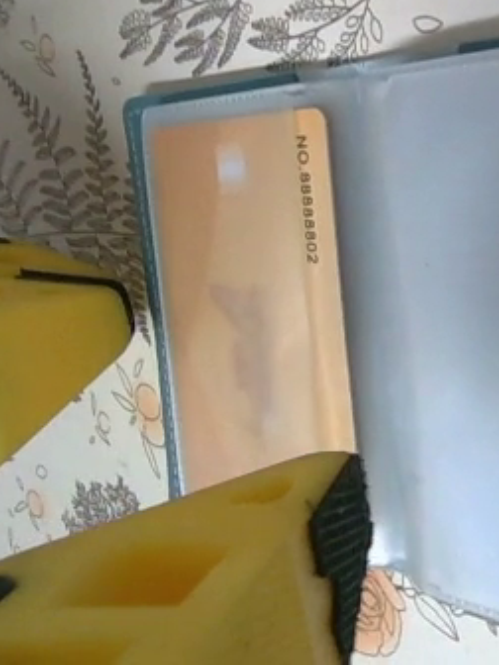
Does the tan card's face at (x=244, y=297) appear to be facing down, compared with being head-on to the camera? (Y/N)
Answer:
Y
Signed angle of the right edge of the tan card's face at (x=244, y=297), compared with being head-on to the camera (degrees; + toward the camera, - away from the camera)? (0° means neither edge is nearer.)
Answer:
53
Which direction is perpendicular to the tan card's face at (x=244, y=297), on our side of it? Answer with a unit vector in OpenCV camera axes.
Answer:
(-0.77, 0.23, -0.59)
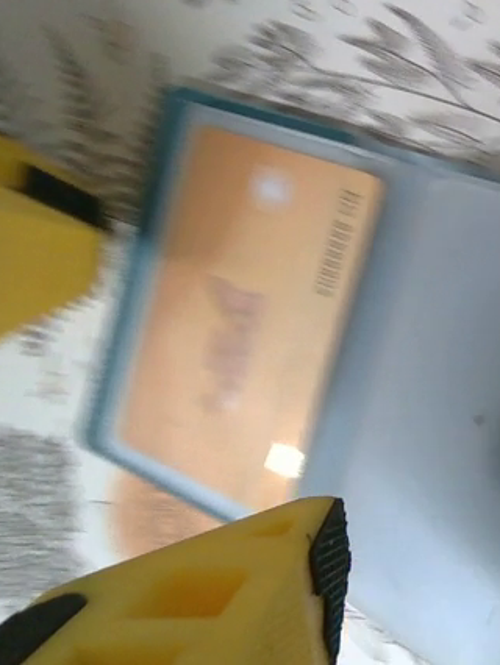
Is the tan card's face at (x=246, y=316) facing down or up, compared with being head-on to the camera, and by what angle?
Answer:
Down by 3 degrees.
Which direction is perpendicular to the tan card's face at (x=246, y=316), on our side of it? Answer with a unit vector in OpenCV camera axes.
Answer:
(-0.60, 0.07, -0.80)
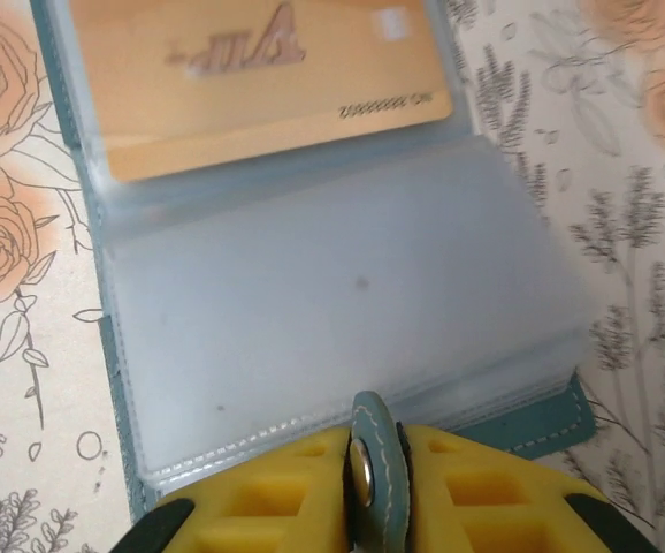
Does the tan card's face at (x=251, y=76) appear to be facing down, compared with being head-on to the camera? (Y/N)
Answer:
N
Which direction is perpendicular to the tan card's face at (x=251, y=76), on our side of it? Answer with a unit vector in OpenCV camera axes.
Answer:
(0.09, -0.11, -0.99)
